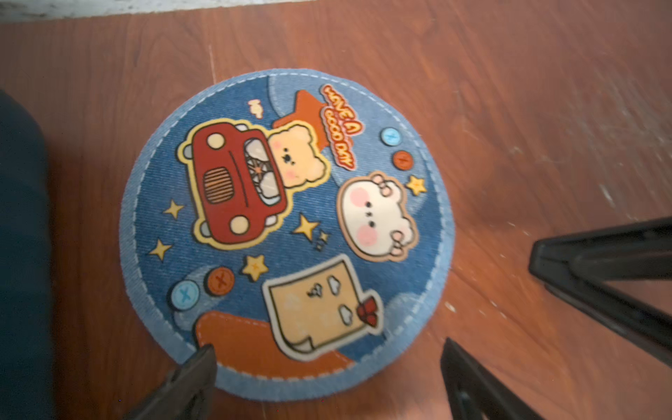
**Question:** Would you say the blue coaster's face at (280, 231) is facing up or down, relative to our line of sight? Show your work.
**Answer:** Normal (right, down, forward): x=0.11, y=-0.34, z=-0.94
Result: up

